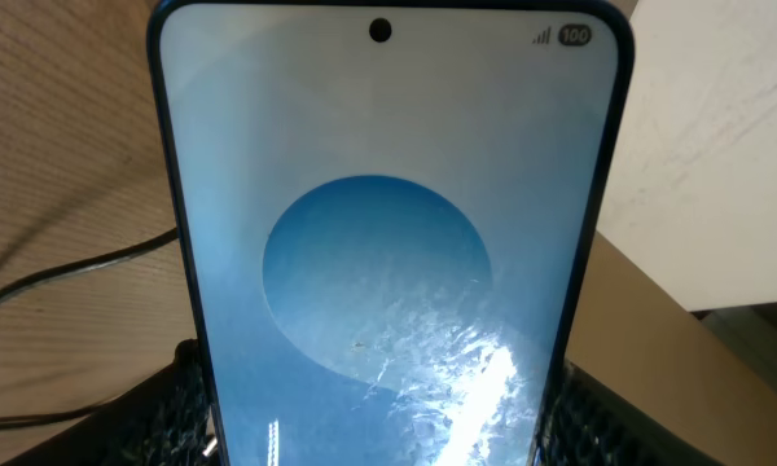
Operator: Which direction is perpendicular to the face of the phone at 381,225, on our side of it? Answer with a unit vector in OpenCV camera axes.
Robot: x=-0.05, y=0.37, z=-0.93
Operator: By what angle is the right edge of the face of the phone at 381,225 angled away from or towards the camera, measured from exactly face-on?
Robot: 4° towards.
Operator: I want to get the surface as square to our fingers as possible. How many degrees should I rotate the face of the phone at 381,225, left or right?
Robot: Turn it 3° right.
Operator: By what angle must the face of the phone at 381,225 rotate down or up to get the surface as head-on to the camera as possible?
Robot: Turn it 21° up.
